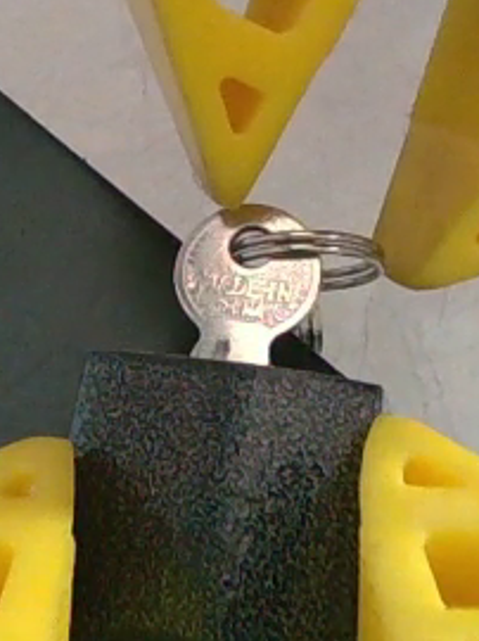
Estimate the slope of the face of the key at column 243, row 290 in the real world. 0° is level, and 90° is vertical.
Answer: 9°.
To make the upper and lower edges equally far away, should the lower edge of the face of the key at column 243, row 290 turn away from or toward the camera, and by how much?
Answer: Turn it away from the camera by 19°.
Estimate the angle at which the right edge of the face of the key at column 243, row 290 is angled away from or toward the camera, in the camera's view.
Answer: Toward by 3°.
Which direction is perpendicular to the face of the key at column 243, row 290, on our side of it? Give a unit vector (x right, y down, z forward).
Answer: (-0.06, -0.30, -0.95)
